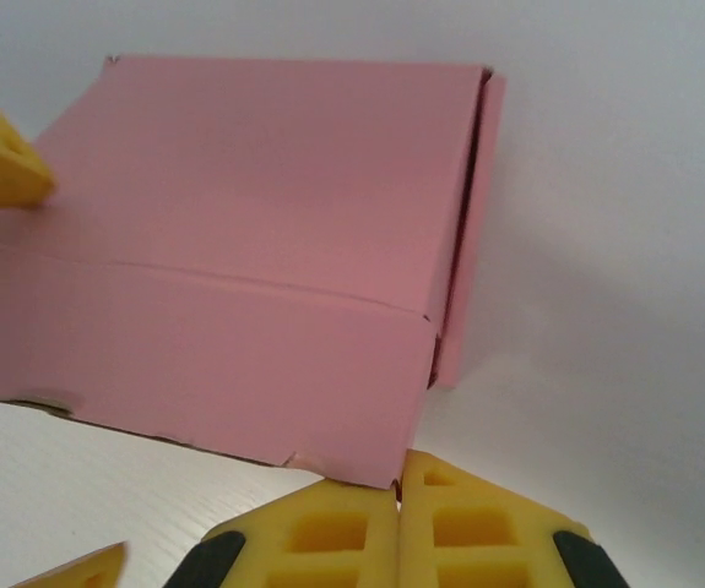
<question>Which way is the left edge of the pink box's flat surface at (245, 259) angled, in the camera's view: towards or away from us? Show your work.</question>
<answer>Normal (right, down, forward): x=-0.16, y=-0.56, z=-0.81
Result: away from us</answer>
